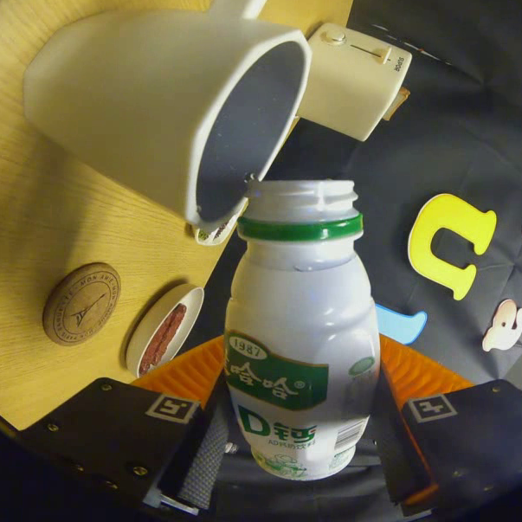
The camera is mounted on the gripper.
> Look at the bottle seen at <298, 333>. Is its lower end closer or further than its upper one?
further
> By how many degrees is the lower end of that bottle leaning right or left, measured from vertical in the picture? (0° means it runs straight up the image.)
2° left
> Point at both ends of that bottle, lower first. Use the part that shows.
<294, 480> and <303, 180>
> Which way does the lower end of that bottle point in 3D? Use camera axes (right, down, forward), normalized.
x=-0.02, y=0.98, z=0.18
